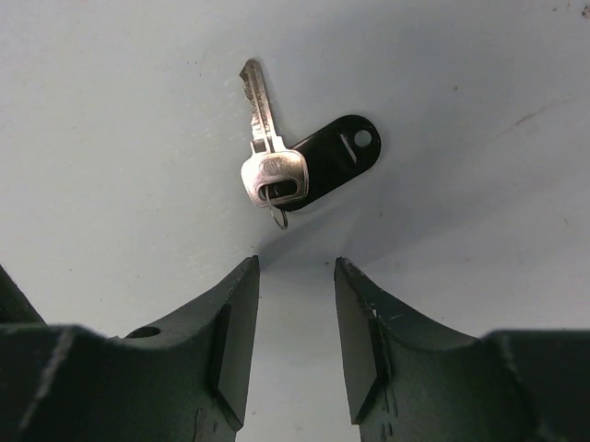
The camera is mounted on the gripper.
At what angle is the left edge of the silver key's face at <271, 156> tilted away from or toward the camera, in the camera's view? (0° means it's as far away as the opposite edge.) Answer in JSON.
{"direction": "away", "degrees": 8}

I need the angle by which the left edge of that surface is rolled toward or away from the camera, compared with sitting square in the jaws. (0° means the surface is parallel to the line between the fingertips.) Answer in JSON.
{"direction": "away", "degrees": 4}

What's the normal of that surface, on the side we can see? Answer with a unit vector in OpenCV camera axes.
x=-0.08, y=0.28, z=-0.96

